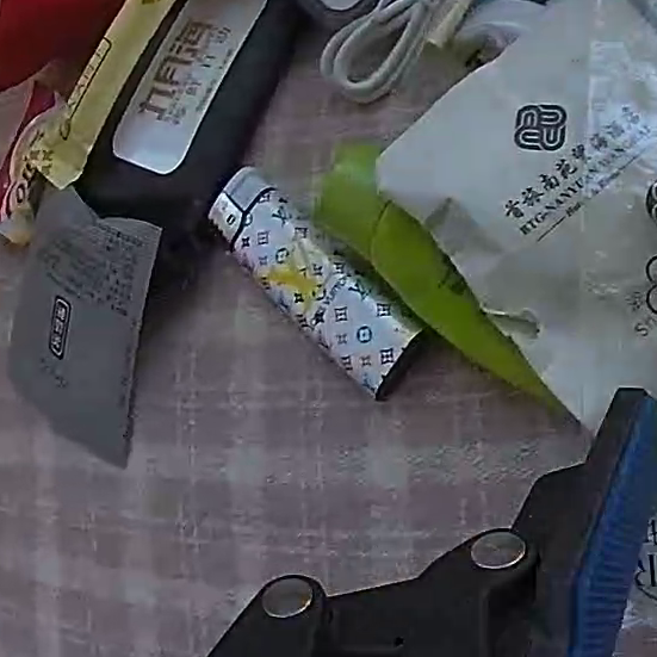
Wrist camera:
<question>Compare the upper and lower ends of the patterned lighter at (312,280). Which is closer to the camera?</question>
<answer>The lower end</answer>
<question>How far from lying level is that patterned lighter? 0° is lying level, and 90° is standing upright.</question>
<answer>0°</answer>
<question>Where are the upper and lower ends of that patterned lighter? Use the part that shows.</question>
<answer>(226,184) and (404,370)</answer>
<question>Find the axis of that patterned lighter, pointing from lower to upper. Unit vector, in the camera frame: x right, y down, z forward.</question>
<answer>(-0.64, -0.61, 0.47)</answer>
